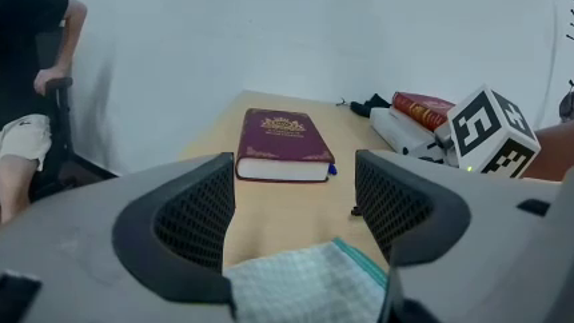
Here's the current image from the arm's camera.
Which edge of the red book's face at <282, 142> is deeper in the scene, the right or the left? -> right
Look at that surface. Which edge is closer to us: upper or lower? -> lower
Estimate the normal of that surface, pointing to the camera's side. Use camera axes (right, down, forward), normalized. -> [0.14, -0.82, -0.55]
